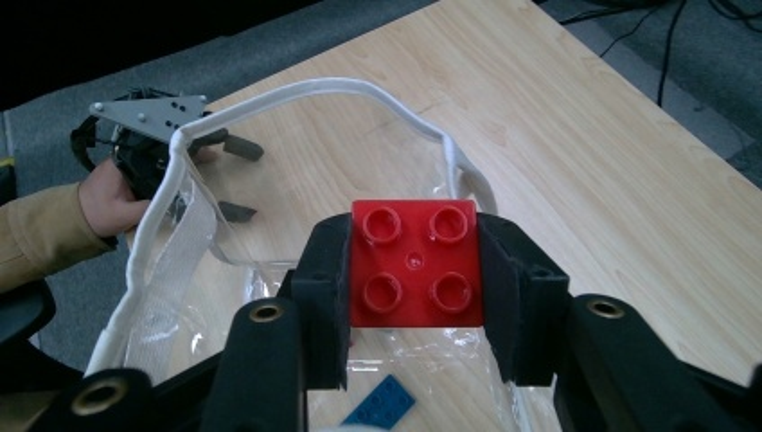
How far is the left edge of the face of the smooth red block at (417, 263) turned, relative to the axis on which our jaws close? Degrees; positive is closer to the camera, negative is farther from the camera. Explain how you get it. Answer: Normal (right, down, forward): [-0.02, -0.22, -0.98]
Line between the fingertips: [1.00, 0.01, 0.01]
Result: -2
